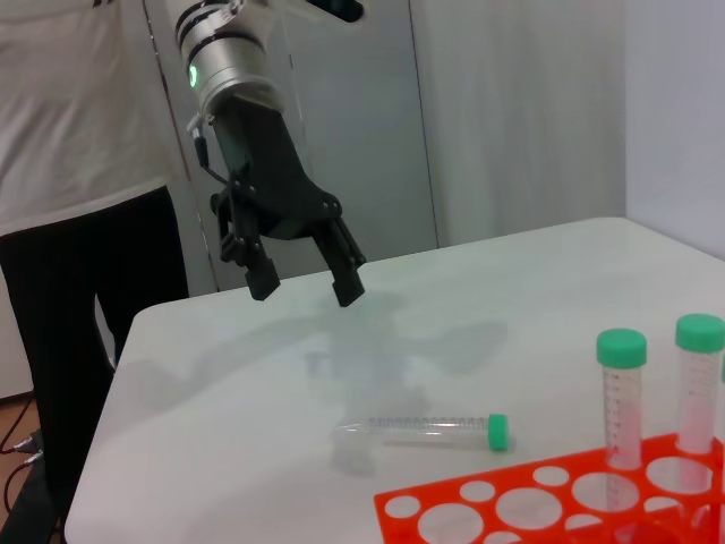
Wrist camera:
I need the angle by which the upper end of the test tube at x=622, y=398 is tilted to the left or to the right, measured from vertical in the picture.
1° left
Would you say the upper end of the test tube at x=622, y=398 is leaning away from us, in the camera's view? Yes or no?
no
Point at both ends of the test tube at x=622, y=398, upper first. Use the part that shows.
x=621, y=329 and x=623, y=469
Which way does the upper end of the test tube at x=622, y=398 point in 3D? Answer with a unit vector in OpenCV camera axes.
x=-0.17, y=-0.88, z=-0.44
